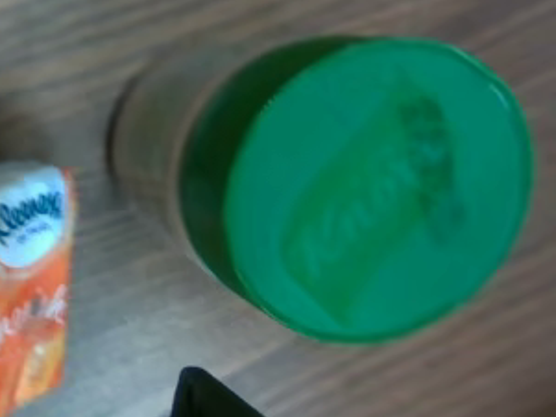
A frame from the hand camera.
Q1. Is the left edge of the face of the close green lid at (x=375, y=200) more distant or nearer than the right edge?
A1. Nearer.

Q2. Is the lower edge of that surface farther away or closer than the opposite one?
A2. Farther away.

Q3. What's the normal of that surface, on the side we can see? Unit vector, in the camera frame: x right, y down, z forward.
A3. x=0.49, y=0.25, z=-0.84

